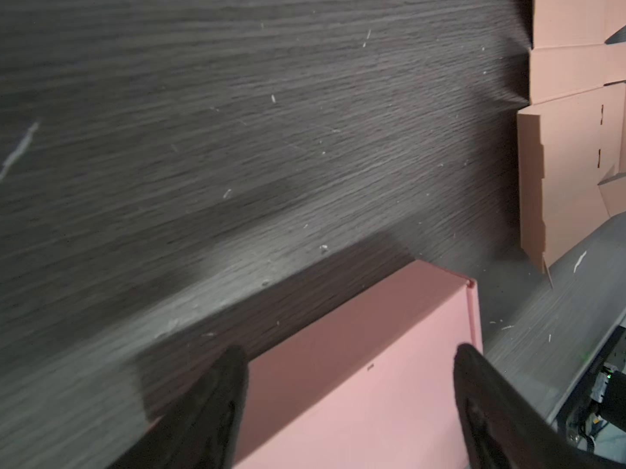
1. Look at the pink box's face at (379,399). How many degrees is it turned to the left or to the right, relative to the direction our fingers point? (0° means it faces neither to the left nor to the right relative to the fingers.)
to the right by 34 deg
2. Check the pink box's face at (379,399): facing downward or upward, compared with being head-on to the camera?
downward
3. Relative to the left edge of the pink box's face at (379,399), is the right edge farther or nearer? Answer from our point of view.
farther
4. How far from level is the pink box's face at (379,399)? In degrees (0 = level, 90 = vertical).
1 deg
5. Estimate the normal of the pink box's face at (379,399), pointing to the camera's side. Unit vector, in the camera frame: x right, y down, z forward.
x=0.44, y=0.23, z=-0.87
